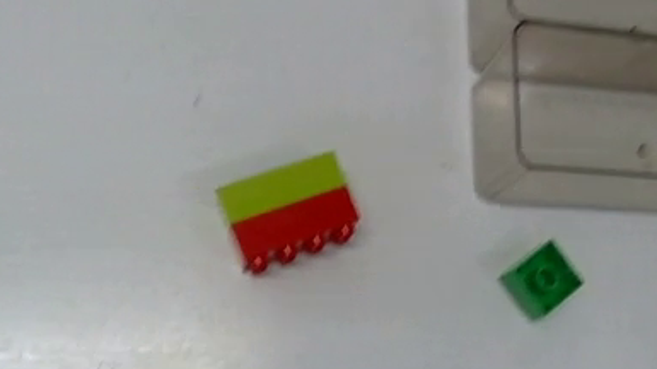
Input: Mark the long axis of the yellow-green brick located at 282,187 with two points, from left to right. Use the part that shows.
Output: 222,206 and 341,168
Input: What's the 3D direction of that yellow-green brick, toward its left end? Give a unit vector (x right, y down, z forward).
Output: [-0.93, 0.29, -0.24]
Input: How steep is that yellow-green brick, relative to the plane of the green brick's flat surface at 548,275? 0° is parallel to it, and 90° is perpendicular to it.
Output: 5 degrees
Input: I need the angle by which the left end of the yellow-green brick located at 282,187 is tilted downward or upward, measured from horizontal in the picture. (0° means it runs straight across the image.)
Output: 18 degrees down
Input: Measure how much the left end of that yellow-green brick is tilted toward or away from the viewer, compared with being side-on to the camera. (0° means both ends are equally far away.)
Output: 10 degrees toward
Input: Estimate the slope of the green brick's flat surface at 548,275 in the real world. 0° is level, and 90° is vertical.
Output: 5 degrees
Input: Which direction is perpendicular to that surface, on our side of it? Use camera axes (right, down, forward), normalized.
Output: [0.06, -0.28, -0.96]
